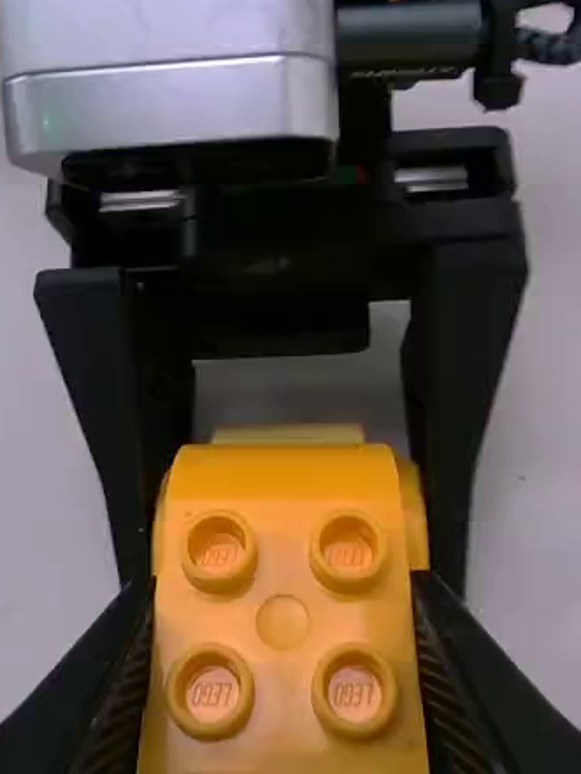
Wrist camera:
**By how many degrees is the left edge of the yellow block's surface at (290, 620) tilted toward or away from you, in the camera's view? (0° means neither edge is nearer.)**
away by 1 degree

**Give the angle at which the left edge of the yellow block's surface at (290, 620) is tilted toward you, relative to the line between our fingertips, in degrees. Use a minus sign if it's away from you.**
0

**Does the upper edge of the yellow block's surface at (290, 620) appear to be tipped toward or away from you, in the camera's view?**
away

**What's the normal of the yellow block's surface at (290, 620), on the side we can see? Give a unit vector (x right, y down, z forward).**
x=-0.01, y=-0.47, z=-0.88

